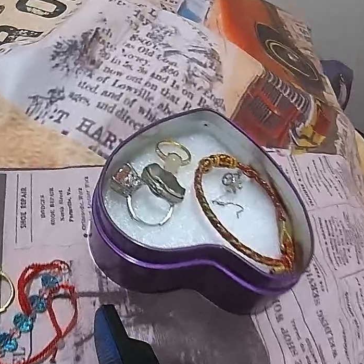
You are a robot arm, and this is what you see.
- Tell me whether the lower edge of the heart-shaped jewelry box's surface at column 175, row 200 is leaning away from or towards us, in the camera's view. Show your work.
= Normal (right, down, forward): (0.35, -0.66, -0.66)
Result: Towards
